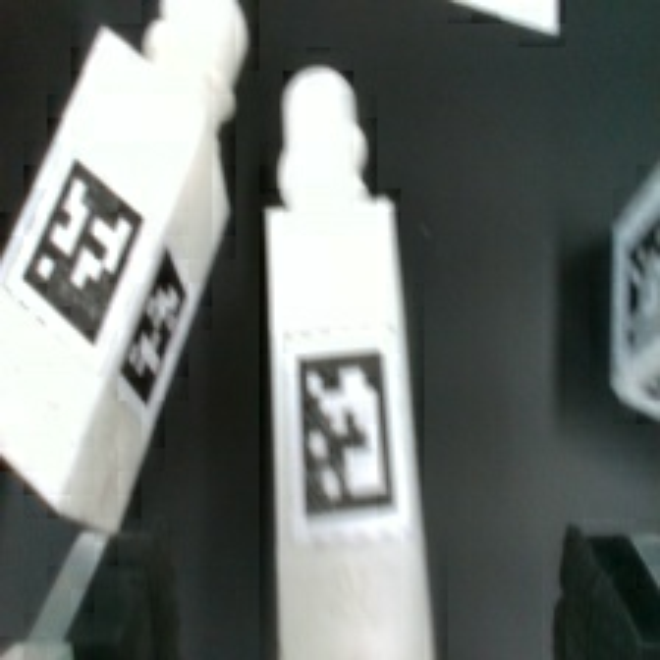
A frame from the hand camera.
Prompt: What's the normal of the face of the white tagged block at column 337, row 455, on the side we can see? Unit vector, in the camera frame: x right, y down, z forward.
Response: [0.03, -0.34, -0.94]

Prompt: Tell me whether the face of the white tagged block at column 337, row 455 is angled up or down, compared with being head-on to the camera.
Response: Up.

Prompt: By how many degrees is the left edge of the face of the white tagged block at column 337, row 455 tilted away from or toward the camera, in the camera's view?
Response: 3° toward the camera.

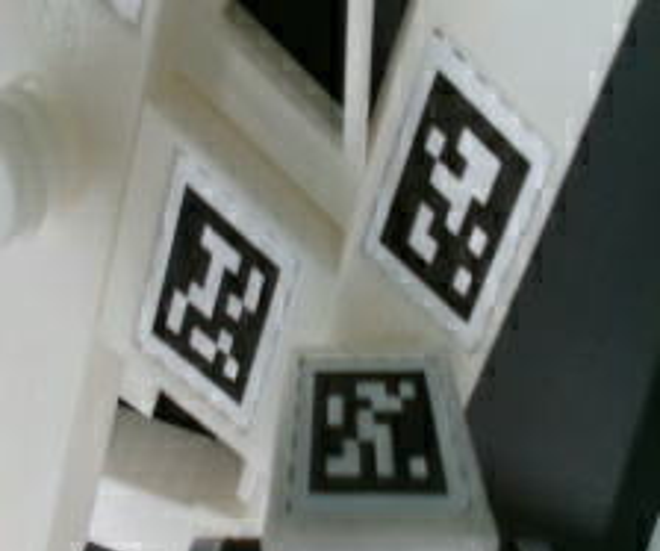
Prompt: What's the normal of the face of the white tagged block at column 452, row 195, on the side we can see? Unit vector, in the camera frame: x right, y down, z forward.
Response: [-0.07, 0.32, -0.94]

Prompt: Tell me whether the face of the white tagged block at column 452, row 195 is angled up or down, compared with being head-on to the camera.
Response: Down.

